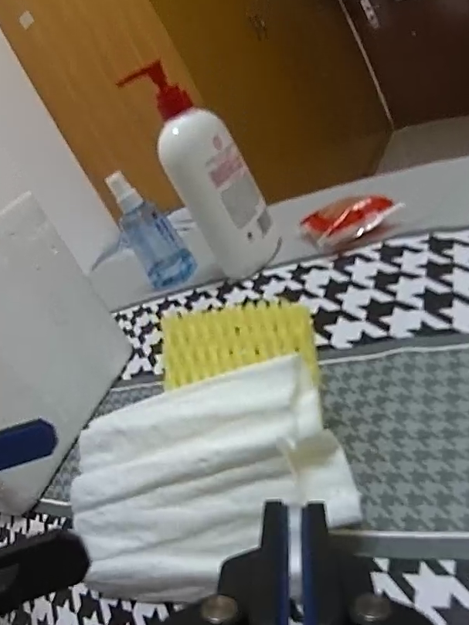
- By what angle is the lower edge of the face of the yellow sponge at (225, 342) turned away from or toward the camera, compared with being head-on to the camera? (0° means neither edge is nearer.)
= Toward by 21°
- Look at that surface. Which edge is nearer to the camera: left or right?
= Right
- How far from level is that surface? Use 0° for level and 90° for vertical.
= 35°
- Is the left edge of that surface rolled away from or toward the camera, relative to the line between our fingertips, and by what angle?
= Away by 12°
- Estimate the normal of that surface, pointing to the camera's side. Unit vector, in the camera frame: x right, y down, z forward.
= [-0.32, -0.39, -0.86]
